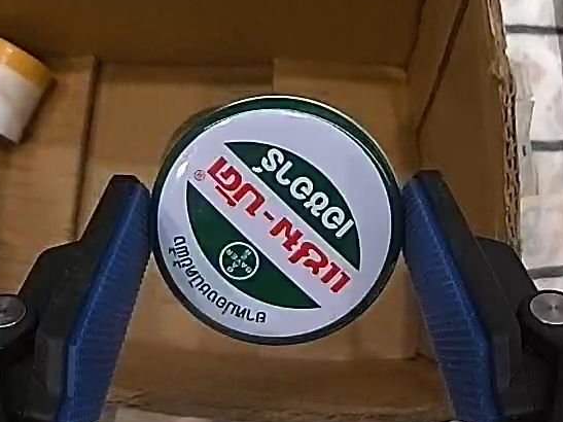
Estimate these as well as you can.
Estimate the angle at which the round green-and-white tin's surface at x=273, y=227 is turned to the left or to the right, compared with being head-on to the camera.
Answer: Left by 4°
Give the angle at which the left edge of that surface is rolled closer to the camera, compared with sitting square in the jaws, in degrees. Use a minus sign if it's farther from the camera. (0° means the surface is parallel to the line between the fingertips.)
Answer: -4
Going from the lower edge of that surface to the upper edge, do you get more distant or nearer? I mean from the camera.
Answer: Nearer
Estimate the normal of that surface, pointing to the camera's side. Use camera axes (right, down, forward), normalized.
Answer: (-0.05, 0.15, -0.99)
